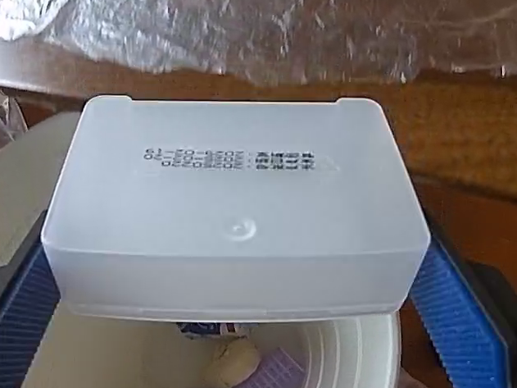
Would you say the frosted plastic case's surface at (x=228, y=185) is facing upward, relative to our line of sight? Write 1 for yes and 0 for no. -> 1
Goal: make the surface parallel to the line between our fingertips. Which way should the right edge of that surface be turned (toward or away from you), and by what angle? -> 0 degrees
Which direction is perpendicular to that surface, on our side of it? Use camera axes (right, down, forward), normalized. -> x=0.03, y=-0.59, z=-0.81
